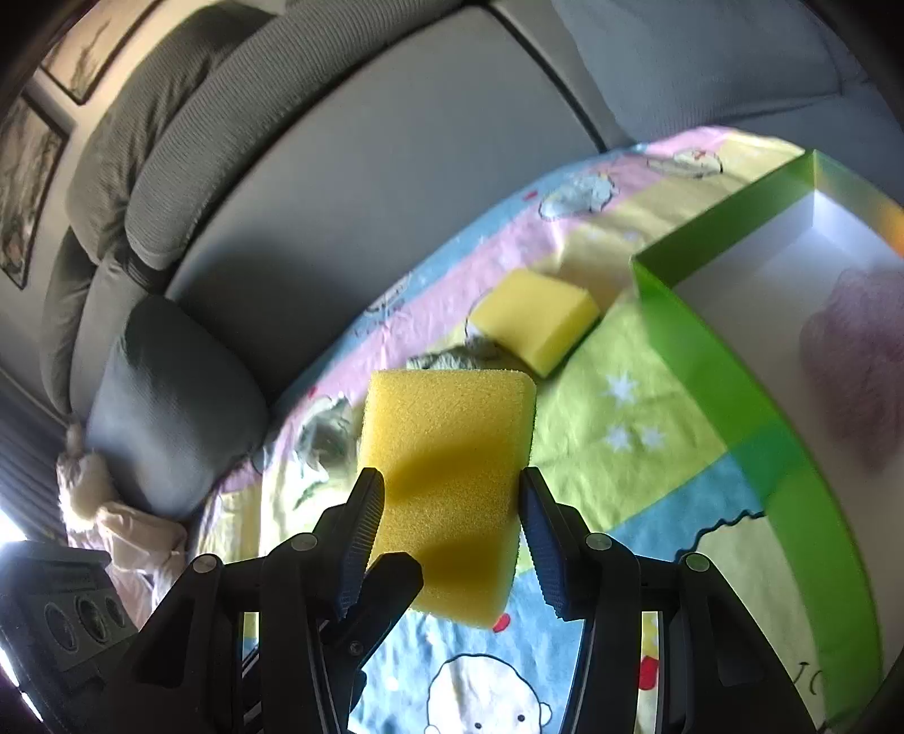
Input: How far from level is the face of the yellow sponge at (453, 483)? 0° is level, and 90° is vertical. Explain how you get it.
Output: Normal (right, down, forward): x=-0.28, y=-0.29, z=-0.92
Up: x=-0.60, y=-0.54, z=-0.59
Result: 30 degrees.
